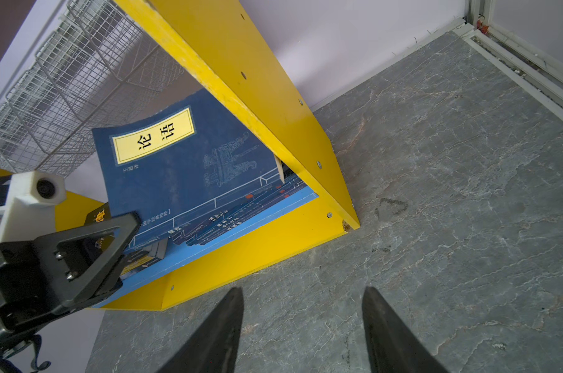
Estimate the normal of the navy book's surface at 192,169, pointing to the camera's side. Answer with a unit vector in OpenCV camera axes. (-0.31, -0.18, -0.93)
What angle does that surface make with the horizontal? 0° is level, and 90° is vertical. 25 deg
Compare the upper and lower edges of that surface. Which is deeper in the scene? Upper
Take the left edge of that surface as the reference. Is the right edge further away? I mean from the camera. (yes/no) No
